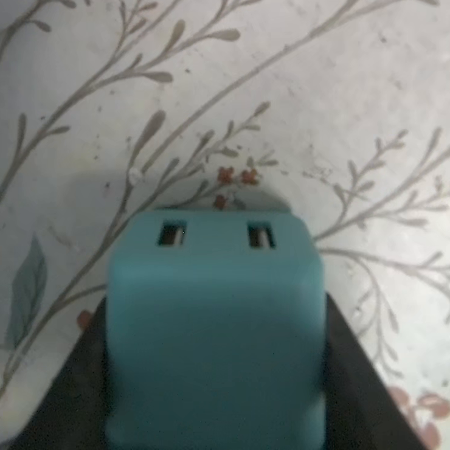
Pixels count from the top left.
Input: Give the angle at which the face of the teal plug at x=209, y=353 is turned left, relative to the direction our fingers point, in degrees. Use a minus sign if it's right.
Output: 2
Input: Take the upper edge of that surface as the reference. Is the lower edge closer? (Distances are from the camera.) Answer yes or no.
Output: No.
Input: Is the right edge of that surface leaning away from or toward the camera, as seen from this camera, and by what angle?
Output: Toward the camera by 2 deg.
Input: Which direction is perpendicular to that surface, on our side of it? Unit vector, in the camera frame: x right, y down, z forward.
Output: [0.00, 0.34, -0.94]
